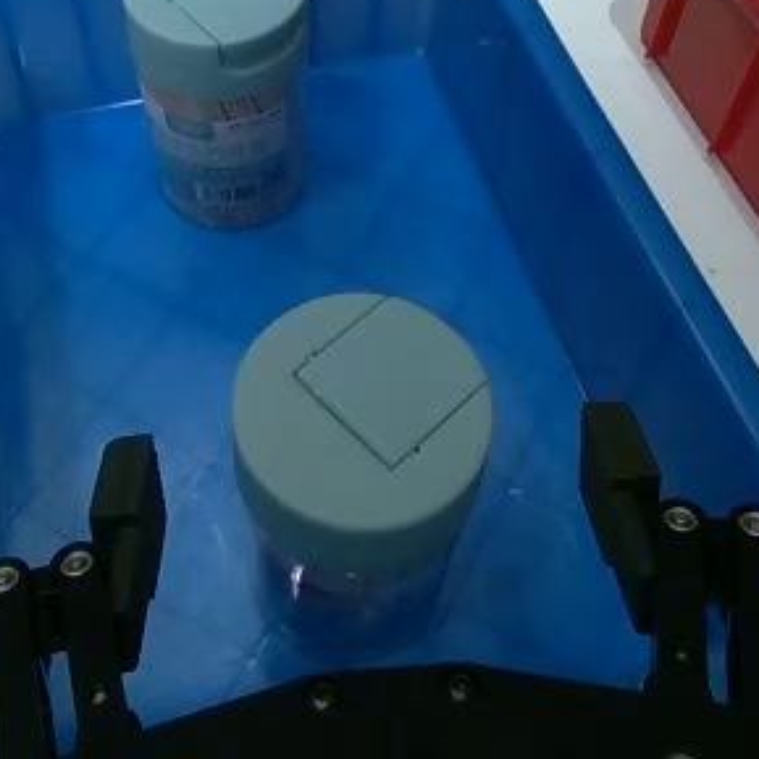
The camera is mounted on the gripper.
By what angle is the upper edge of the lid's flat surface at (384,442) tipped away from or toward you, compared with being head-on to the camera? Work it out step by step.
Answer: Normal (right, down, forward): [0.02, -0.47, -0.88]
Result: Away by 25°.
